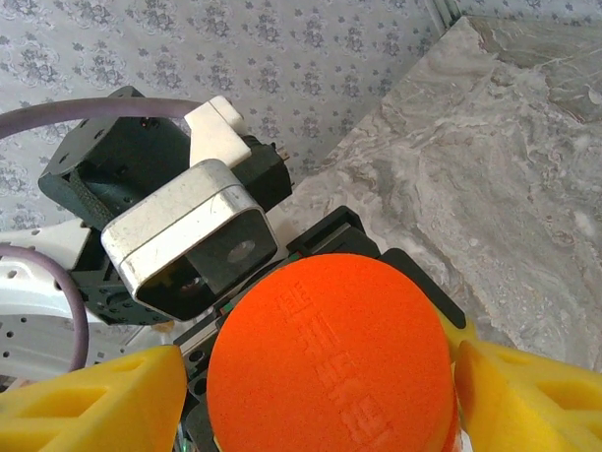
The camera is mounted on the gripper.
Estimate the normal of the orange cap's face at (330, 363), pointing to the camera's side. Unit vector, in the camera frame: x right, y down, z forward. (-0.25, -0.57, -0.78)
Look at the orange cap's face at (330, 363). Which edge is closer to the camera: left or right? The right edge
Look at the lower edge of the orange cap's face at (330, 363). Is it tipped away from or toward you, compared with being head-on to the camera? Toward me
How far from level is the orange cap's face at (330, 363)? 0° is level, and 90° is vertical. 22°
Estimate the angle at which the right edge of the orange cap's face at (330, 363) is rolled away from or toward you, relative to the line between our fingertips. 12° toward me
